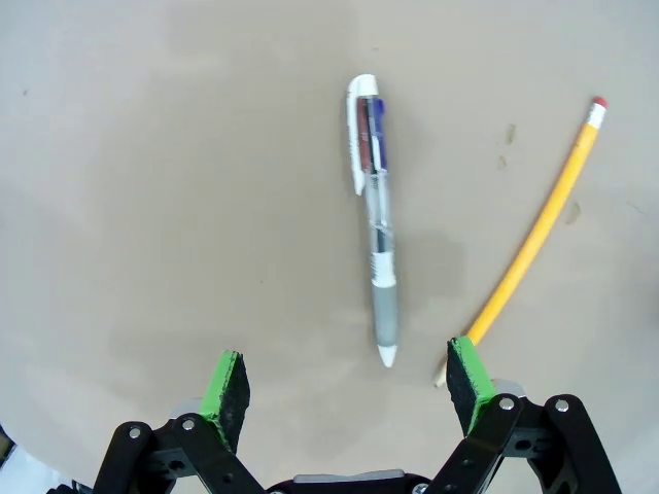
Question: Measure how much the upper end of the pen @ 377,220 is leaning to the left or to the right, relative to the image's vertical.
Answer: 7 deg left

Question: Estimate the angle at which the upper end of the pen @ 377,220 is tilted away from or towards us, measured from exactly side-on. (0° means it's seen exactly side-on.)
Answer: 20 deg towards

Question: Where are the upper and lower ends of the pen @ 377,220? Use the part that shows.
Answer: 357,75 and 392,366

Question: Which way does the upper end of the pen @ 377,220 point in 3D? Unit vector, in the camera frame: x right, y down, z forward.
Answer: [-0.15, -0.93, -0.34]

